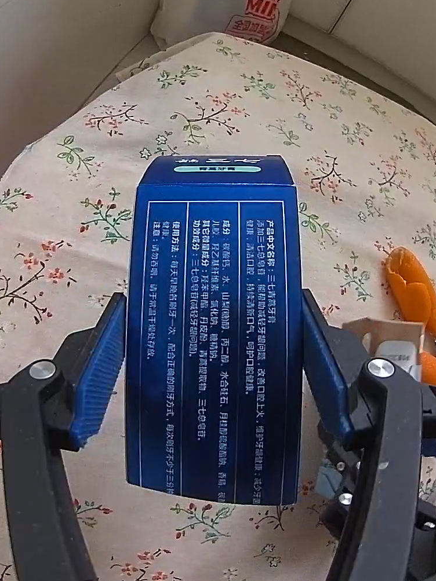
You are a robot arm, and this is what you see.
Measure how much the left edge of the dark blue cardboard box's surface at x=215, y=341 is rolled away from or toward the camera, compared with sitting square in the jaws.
Away from the camera by 8 degrees.

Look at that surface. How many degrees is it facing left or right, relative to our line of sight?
Left by 6 degrees.

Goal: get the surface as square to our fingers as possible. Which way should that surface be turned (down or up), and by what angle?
Turn it down by 35 degrees.

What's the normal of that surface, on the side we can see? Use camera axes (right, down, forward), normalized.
(-0.10, -0.12, -0.99)

